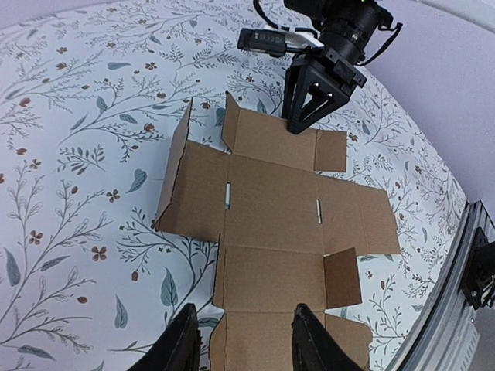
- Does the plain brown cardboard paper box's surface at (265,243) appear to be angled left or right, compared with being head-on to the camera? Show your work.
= Normal (right, down, forward): [0.34, -0.47, -0.82]
Result: Right
